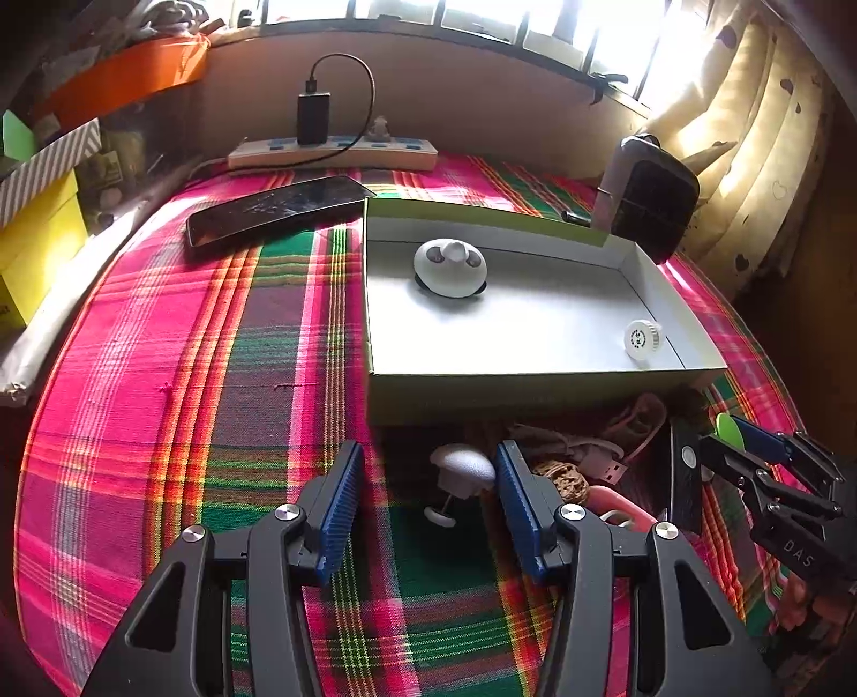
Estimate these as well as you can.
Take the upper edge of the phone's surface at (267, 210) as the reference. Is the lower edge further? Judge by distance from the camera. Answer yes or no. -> No.
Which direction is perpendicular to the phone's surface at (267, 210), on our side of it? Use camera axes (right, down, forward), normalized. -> [0.17, -0.65, -0.74]
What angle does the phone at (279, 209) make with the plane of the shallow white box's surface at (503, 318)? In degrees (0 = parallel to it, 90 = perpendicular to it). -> 2°.
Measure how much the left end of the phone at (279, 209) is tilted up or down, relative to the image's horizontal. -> Down by 12°.
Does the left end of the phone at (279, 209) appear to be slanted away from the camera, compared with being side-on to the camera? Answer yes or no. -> No.
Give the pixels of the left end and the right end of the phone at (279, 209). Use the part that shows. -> (186, 235) and (375, 194)
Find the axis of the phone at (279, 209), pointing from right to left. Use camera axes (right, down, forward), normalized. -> [-0.83, 0.30, -0.48]
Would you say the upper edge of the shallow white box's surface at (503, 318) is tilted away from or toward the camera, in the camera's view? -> Away from the camera.
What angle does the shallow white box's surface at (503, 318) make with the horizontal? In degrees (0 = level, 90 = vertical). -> 1°.
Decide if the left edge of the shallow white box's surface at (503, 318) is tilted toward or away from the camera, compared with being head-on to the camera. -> Toward the camera.
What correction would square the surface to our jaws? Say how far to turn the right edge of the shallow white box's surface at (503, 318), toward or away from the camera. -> Turn it toward the camera by 9°.
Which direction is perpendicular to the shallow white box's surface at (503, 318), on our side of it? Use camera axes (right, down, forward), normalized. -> [0.17, -0.64, -0.75]
